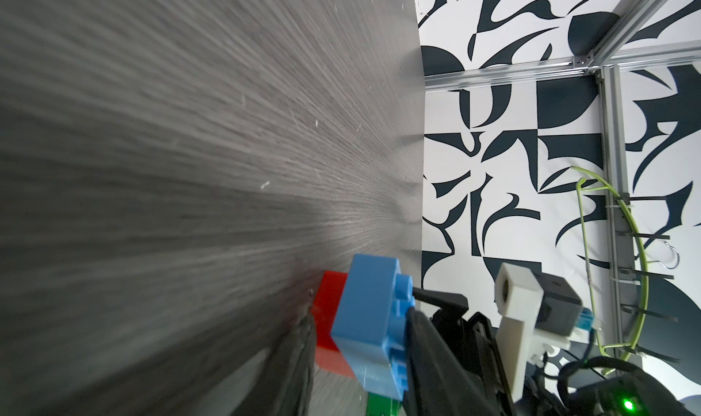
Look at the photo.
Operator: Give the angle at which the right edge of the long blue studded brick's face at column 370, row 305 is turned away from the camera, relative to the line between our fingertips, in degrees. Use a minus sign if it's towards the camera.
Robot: -7
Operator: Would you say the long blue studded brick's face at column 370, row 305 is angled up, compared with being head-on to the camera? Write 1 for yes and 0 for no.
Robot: 1
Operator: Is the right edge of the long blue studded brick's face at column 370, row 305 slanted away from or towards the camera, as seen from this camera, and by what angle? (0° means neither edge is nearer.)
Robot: towards by 5°
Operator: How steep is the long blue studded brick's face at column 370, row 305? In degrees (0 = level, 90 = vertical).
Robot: 84°
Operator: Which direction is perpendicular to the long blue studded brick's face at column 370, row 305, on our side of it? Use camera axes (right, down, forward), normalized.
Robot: (-0.15, -0.61, -0.78)
